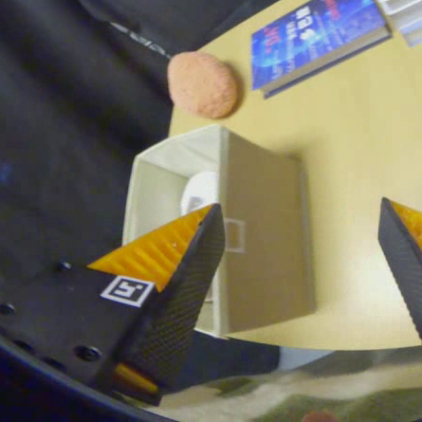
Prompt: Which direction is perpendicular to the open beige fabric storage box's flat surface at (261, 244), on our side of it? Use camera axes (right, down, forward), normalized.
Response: (0.69, -0.09, -0.72)

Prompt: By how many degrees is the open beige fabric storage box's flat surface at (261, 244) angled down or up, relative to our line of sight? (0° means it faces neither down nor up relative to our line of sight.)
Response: up by 5 deg

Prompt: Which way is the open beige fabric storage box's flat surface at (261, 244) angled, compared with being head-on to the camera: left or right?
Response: right

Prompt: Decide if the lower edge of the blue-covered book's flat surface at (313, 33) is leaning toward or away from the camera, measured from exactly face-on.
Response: toward the camera

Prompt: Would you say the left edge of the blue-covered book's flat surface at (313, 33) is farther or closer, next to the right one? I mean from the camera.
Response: farther

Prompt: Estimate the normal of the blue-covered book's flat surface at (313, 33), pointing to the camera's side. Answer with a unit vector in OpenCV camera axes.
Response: (-0.75, -0.15, -0.64)

